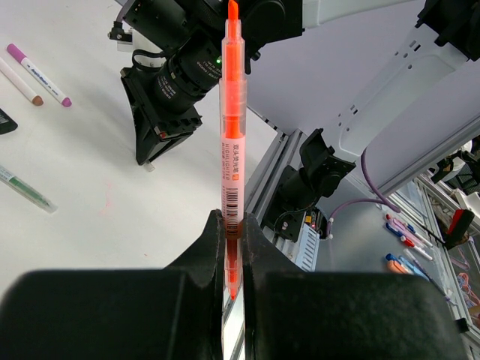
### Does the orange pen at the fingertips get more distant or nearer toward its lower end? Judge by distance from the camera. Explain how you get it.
Ends: lower 233,300; upper 233,0
Axis, upper to lower (right, down, forward): x=-0.01, y=0.92, z=0.39
Result: More distant

